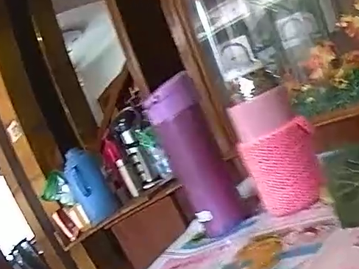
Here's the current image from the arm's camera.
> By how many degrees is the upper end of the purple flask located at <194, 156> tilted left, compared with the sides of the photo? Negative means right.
24
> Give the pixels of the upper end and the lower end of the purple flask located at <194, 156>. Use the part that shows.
<162, 82> and <229, 231>
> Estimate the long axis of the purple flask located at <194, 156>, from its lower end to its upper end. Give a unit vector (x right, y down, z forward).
[-0.45, -0.89, 0.01]
